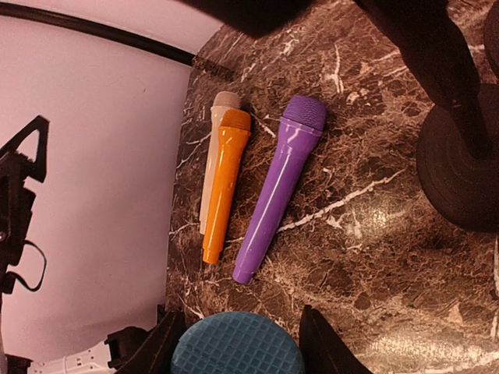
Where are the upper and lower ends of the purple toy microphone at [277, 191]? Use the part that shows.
[311, 98] and [239, 282]
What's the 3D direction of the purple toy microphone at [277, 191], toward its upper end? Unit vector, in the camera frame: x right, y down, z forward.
x=0.31, y=-0.90, z=-0.31
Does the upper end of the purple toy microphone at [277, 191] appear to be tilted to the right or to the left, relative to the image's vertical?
right
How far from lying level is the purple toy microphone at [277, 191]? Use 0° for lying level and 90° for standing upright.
5 degrees
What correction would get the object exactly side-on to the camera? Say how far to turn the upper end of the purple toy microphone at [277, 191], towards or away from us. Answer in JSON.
{"turn": "away", "degrees": 20}
